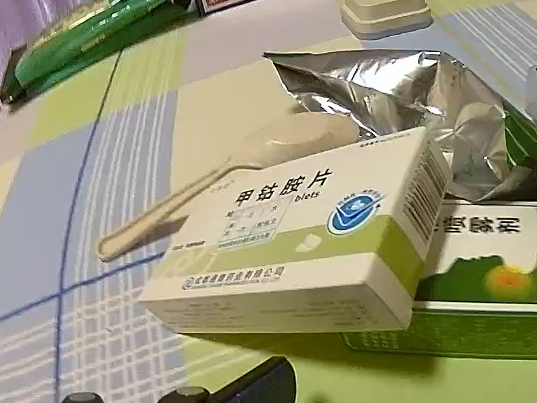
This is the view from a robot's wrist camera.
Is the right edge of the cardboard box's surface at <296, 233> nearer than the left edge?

yes

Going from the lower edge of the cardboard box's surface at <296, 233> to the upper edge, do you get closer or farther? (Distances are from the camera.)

farther

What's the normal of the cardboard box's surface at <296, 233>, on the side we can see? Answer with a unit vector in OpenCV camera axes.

x=-0.56, y=-0.69, z=-0.45

